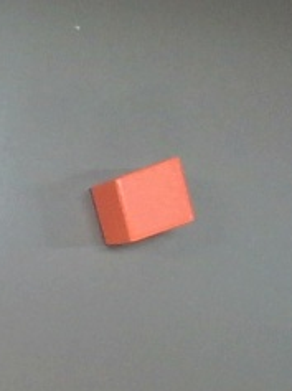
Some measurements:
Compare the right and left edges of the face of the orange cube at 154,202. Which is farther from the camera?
right
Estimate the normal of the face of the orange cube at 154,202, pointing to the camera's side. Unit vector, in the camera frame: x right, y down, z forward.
(0.42, -0.08, -0.90)
